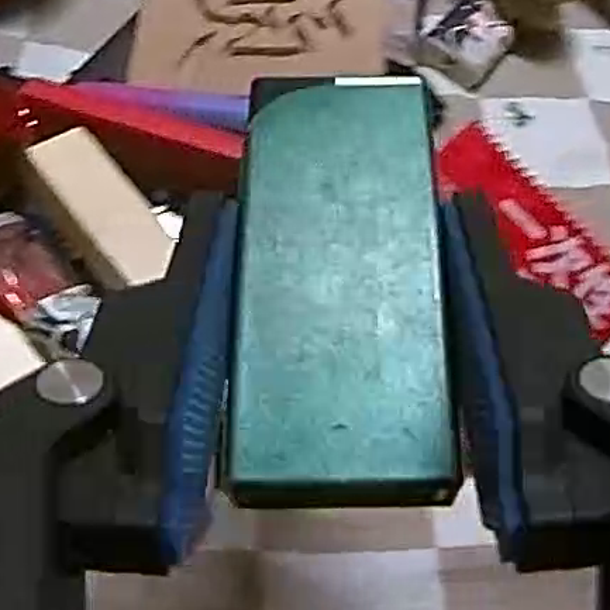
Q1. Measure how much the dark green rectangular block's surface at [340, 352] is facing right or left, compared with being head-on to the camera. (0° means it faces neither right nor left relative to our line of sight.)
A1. left by 8°

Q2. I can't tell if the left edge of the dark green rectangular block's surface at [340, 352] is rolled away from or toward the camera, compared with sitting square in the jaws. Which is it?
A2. away

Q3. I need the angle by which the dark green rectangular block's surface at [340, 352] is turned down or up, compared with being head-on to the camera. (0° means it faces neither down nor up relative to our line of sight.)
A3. up by 25°

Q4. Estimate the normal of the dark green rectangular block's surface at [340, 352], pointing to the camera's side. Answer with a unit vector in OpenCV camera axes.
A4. (-0.16, -0.47, -0.87)

